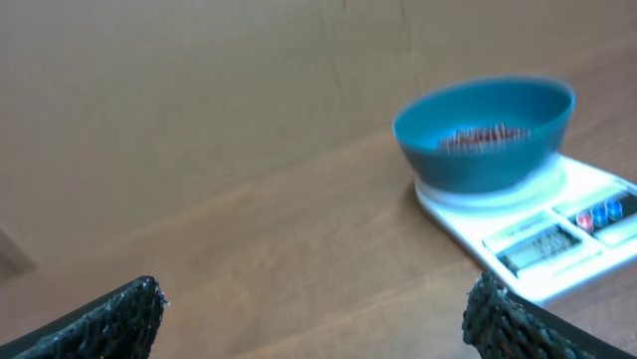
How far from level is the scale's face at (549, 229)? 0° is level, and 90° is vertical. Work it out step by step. Normal (right, down, forward): [-0.29, -0.78, -0.56]
Up: [-0.32, -0.83, -0.46]
Result: 6 deg.
